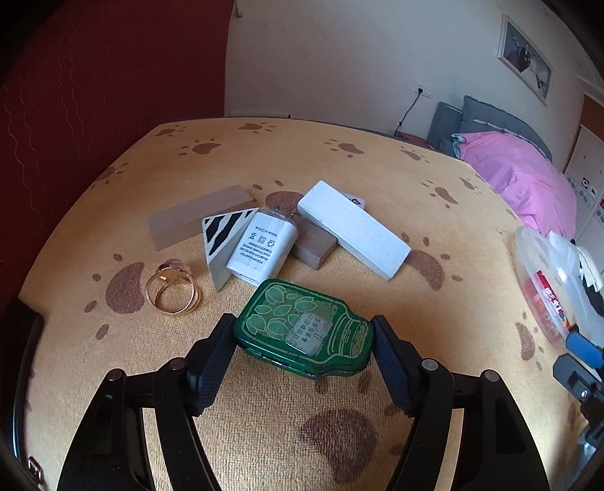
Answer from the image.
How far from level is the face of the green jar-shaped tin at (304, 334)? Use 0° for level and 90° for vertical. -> 5°
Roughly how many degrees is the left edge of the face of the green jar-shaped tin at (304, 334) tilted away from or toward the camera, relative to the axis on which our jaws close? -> toward the camera by 3°
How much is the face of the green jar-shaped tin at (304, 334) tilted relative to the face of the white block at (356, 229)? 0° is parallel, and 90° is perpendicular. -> 31°
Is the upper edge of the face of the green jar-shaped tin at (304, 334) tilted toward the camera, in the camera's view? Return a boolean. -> false
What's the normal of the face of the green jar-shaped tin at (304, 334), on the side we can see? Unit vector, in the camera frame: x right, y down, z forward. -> (0.06, -0.73, -0.68)
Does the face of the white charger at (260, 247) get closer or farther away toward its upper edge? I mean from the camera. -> farther away
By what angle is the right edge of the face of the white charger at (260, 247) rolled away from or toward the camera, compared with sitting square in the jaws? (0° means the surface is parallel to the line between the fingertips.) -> toward the camera by 4°
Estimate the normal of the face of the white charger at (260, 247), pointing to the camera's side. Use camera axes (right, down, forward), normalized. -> (-0.05, -0.40, -0.91)
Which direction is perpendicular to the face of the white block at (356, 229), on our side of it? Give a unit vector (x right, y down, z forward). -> (-0.04, -0.28, -0.96)
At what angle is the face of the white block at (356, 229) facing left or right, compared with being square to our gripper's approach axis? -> left by 3°
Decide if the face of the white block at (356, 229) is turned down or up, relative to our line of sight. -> up
